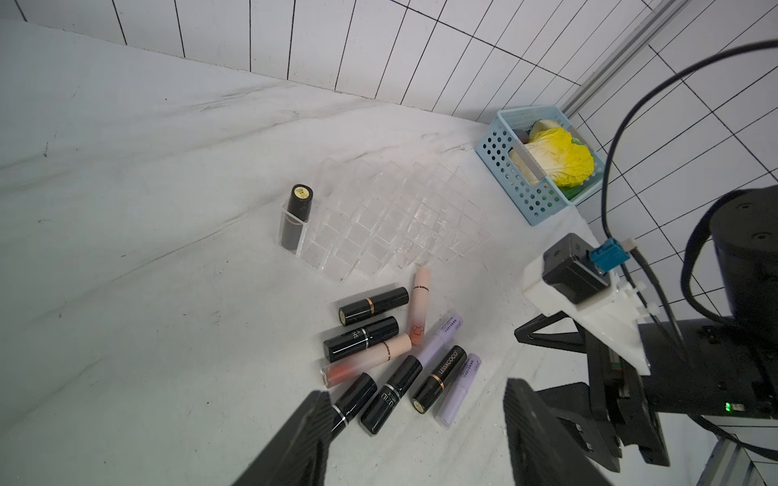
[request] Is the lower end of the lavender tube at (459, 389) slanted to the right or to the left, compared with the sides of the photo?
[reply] Left.
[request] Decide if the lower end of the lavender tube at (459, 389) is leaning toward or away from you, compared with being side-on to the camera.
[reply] Toward.
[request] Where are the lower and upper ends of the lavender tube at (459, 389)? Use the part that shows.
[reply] (441, 425) and (476, 355)
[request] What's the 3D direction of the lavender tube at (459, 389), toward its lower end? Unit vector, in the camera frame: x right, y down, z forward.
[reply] x=-0.60, y=0.52, z=-0.61
